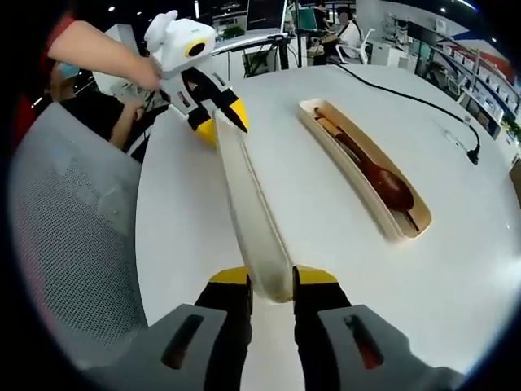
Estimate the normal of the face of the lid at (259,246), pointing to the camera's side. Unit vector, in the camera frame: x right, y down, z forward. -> [0.15, -0.61, -0.78]
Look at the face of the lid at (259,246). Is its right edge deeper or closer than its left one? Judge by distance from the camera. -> Deeper.
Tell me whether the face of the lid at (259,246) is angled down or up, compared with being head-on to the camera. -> Up.
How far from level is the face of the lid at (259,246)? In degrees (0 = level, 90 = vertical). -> 18°.
